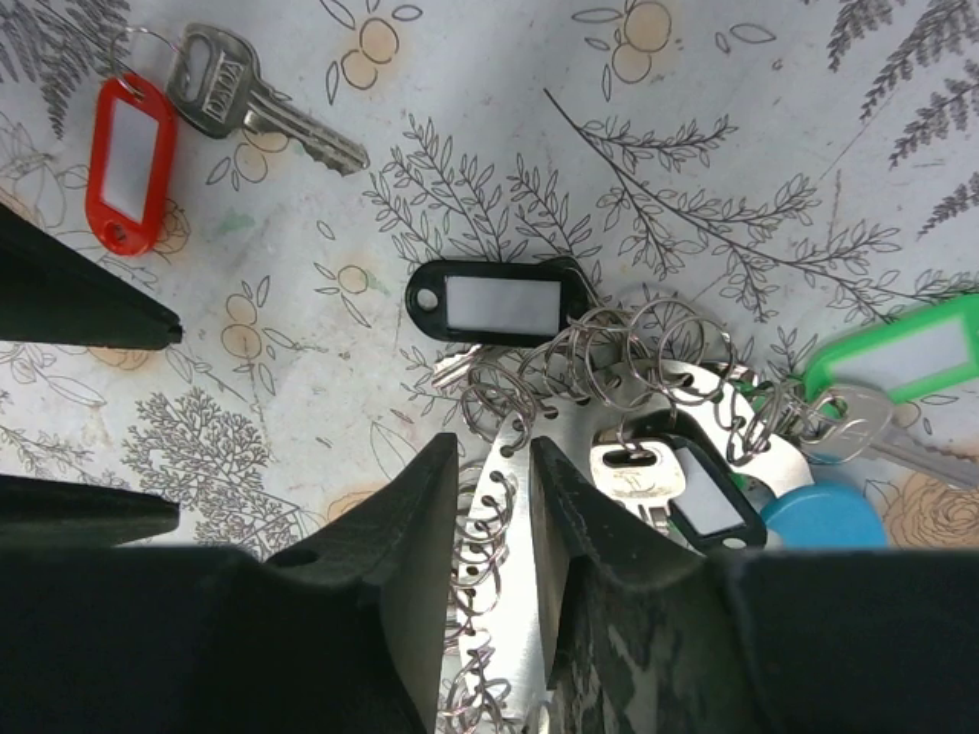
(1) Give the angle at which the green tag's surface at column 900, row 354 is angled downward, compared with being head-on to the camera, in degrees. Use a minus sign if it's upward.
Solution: 25
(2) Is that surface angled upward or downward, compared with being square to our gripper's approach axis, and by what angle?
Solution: 25° up
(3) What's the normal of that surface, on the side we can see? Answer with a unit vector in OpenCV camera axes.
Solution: [-0.16, 0.41, -0.90]
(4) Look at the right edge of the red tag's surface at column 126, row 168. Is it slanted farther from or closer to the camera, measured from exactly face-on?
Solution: closer
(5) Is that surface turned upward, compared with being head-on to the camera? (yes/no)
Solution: no
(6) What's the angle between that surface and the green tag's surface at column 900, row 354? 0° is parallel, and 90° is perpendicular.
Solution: 4°
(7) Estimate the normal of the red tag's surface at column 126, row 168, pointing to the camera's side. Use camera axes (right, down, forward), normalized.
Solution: [-0.22, 0.36, -0.90]
